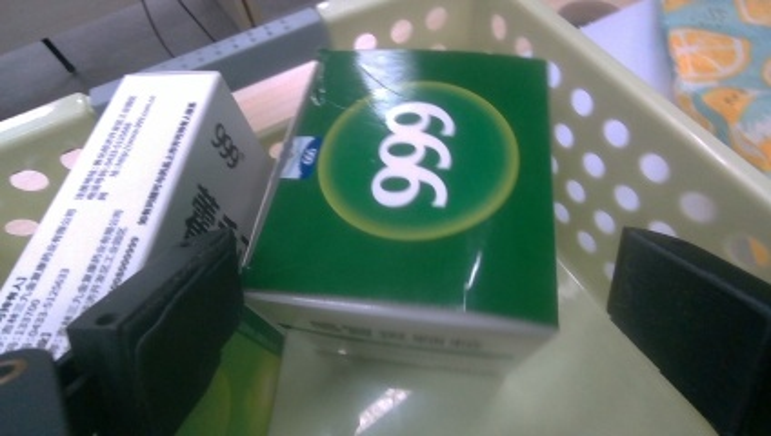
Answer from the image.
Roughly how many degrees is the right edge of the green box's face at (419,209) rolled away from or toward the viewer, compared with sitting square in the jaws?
5 degrees toward the viewer
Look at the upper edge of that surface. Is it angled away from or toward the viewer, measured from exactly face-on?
Away from the viewer
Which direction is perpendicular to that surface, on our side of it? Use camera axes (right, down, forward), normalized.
[-0.08, -0.47, -0.88]
